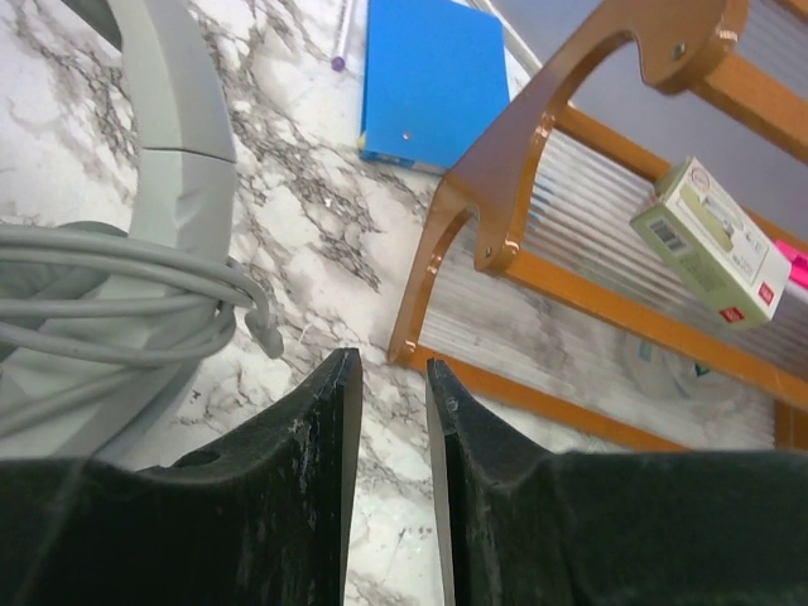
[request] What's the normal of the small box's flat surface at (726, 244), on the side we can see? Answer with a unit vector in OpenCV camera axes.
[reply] x=0.34, y=-0.23, z=-0.91
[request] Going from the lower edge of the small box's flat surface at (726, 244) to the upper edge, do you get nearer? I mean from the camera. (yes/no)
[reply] No
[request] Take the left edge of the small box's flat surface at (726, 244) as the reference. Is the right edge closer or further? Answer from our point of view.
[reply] Further
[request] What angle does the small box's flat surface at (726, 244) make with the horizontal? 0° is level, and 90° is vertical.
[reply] 1 degree
